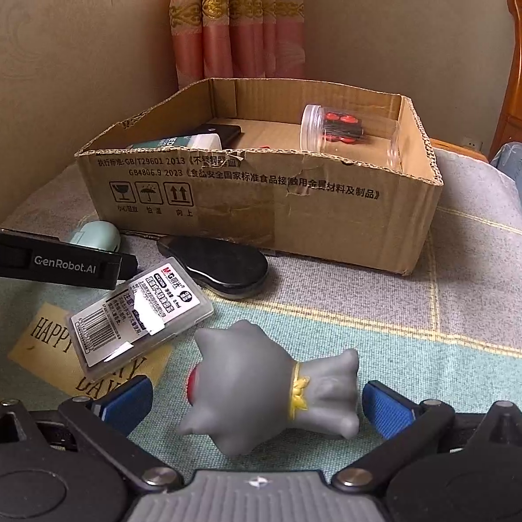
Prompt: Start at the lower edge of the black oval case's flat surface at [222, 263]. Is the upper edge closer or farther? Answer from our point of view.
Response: farther

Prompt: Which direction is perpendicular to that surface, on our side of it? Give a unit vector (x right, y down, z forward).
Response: (-0.04, -0.71, -0.70)

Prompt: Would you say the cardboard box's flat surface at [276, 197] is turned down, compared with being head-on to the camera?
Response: yes

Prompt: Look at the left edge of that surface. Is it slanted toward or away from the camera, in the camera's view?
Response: away

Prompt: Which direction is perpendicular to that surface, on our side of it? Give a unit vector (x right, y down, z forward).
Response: (-0.27, 0.66, -0.70)

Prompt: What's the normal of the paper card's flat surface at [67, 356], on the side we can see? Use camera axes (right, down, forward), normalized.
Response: (-0.04, -0.72, -0.69)

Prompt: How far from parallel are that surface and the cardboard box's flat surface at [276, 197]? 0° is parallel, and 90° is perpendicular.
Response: 89°

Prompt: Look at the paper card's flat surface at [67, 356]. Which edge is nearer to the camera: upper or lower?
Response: lower

